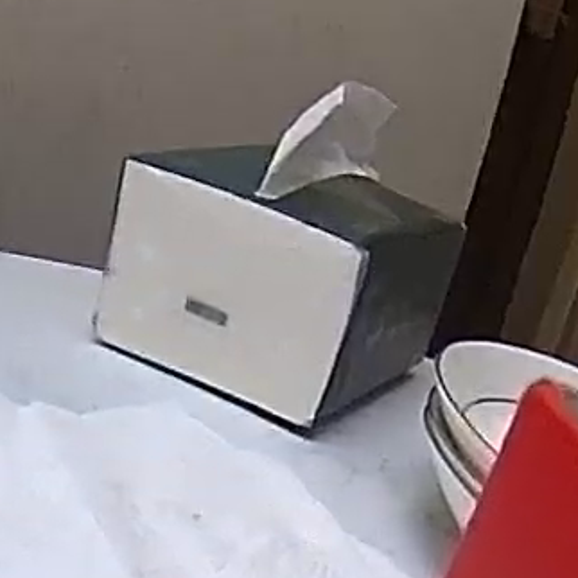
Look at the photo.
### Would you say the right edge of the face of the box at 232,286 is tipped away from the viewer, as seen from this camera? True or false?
False

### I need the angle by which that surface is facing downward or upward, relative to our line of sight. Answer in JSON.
{"direction": "down", "degrees": 9}

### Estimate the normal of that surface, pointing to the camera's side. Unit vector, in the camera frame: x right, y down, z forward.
[-0.33, 0.13, -0.94]

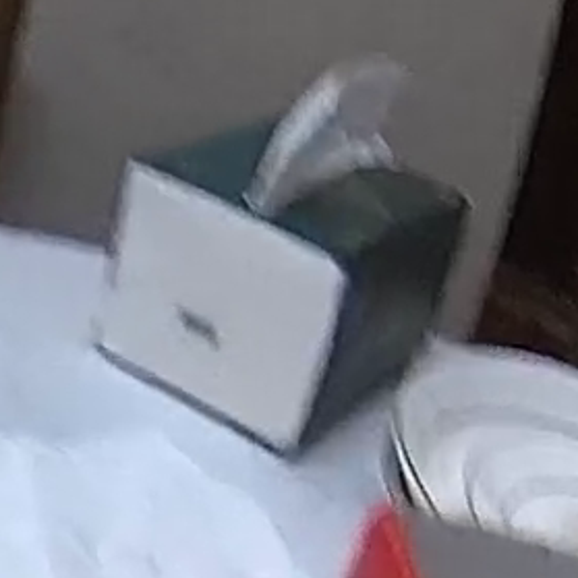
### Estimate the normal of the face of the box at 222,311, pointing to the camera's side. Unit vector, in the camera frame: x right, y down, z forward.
[-0.39, 0.20, -0.90]

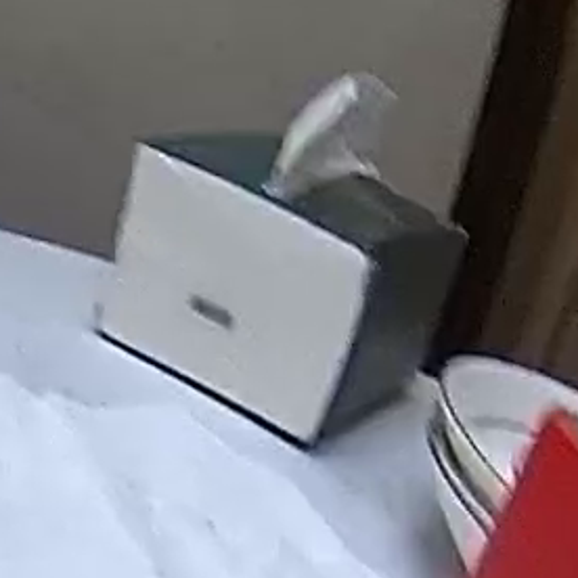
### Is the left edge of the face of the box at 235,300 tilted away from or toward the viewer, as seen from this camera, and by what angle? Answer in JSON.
{"direction": "away", "degrees": 20}

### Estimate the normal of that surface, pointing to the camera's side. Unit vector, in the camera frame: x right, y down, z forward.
[-0.31, 0.12, -0.94]

